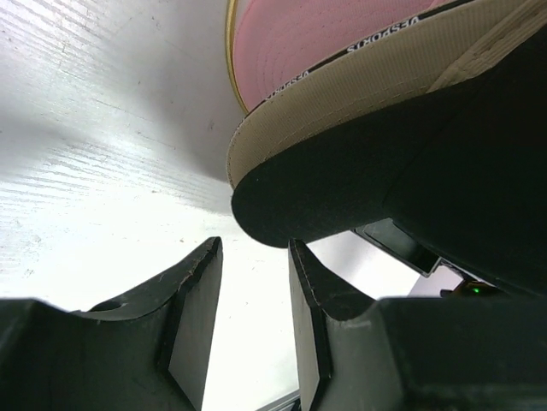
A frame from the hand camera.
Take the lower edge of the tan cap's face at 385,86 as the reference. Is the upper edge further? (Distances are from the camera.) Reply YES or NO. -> NO
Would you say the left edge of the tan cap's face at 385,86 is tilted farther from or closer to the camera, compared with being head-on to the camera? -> farther
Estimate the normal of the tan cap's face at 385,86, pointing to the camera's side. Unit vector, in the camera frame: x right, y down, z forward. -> (-0.46, 0.48, -0.75)
